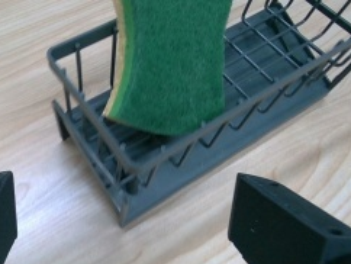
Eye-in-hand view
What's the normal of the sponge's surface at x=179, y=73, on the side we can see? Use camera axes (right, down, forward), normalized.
[0.57, 0.17, -0.80]
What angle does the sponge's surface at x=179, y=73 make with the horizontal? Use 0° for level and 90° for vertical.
45 deg
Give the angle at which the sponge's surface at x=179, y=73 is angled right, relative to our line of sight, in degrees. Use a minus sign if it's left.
36
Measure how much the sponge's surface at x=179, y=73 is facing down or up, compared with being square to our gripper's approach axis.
0 deg
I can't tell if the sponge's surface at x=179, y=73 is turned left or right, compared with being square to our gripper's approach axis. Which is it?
right
